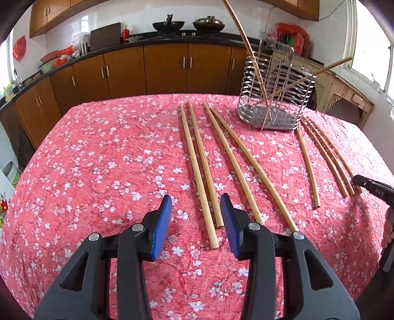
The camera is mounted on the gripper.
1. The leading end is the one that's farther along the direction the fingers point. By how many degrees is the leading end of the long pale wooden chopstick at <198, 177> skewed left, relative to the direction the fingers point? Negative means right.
12
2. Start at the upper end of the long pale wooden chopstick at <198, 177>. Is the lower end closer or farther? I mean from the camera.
closer
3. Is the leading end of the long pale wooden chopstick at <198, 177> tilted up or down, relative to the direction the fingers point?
up
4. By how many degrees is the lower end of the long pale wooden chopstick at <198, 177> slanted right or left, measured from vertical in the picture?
14 degrees right
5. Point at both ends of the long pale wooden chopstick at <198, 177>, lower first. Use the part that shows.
<215, 248> and <180, 105>
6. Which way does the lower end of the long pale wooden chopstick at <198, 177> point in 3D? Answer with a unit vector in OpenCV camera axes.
x=0.19, y=0.72, z=-0.67
